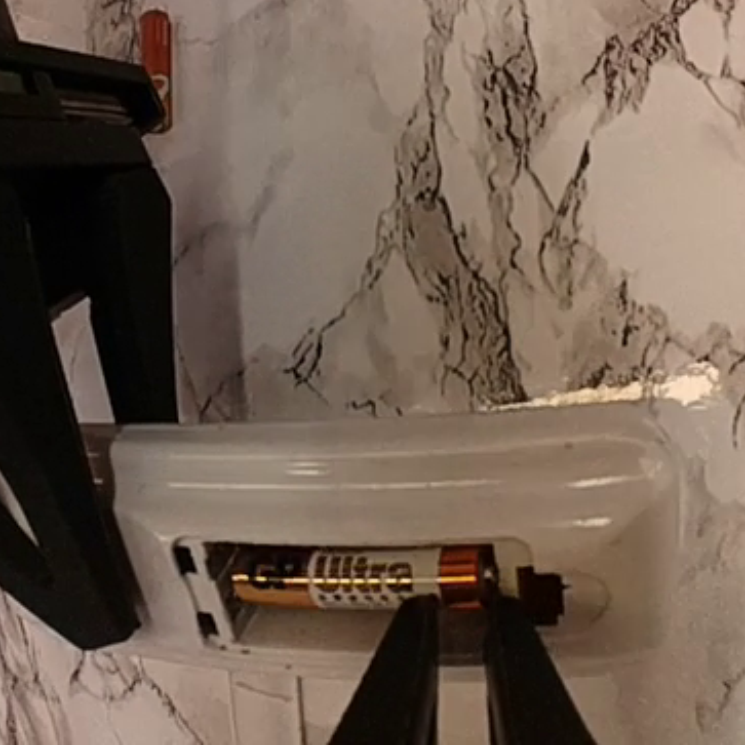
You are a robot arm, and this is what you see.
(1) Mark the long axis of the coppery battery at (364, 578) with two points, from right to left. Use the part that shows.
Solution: (497, 571) and (230, 579)
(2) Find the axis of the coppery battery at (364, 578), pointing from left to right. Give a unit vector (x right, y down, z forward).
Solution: (0.91, -0.14, -0.39)
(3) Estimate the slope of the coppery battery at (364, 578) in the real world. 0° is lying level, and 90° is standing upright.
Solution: 8 degrees
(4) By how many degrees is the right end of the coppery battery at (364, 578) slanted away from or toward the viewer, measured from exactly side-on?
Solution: Toward by 26 degrees
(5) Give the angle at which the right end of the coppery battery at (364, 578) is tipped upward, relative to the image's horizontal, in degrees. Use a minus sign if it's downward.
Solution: 2
